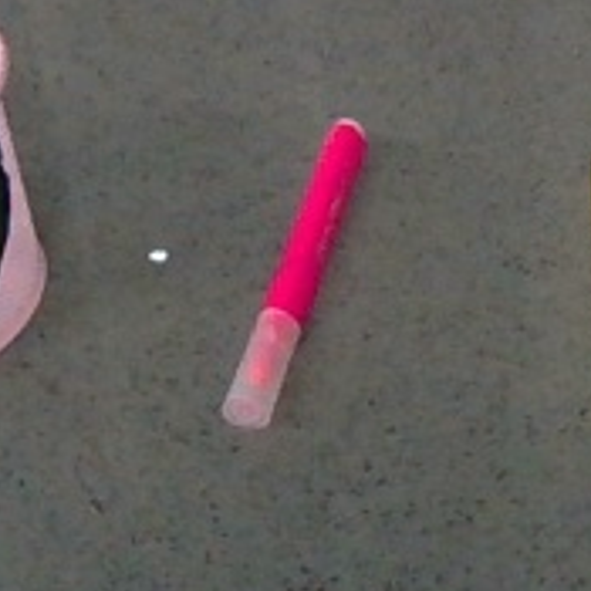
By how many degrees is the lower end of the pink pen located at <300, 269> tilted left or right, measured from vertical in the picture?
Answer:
20 degrees left
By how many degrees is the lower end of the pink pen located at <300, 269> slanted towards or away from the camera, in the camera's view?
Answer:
38 degrees towards the camera
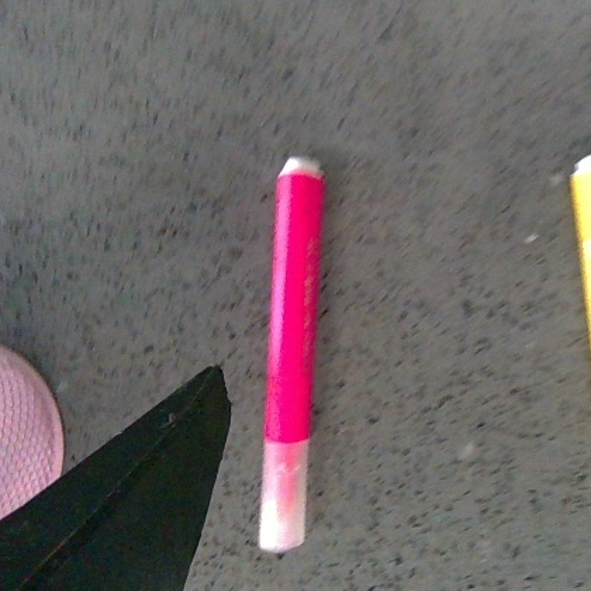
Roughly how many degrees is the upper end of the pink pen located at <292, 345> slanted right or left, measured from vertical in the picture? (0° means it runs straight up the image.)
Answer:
3 degrees right
